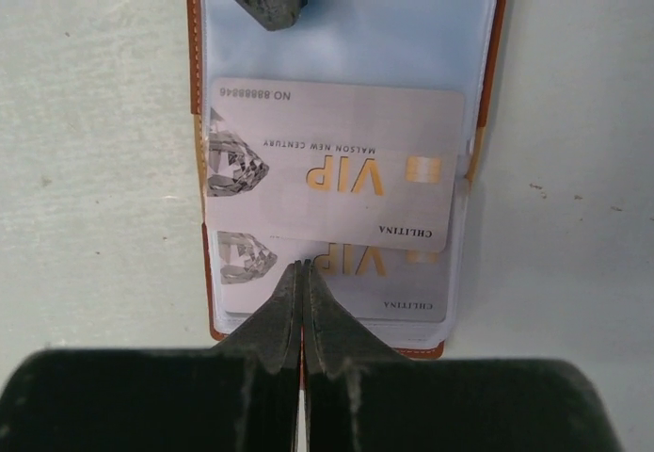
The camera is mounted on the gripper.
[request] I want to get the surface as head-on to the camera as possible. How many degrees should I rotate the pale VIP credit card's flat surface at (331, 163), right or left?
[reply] 0°
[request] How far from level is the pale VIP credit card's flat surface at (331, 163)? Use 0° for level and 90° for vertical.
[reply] 7°
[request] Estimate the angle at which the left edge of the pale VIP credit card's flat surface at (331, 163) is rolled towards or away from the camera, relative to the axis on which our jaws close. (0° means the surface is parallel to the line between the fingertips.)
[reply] 4° away
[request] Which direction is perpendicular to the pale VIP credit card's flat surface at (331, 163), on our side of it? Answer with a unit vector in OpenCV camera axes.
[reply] [-0.01, 0.24, -0.97]
